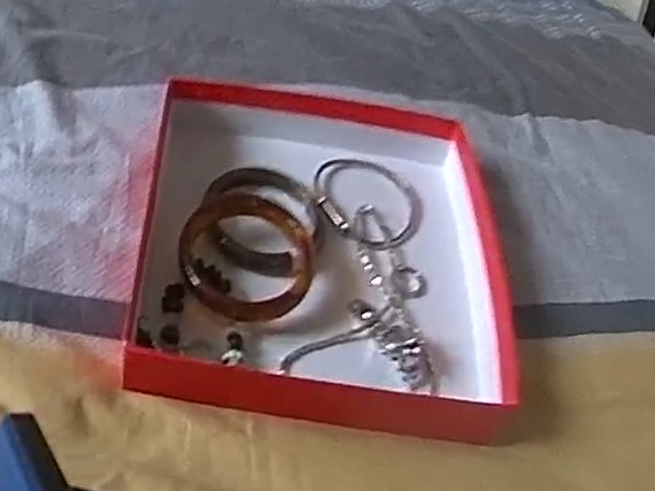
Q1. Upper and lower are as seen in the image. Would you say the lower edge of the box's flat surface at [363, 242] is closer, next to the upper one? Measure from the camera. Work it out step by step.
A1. Normal (right, down, forward): (0.28, -0.65, -0.71)
Result: yep

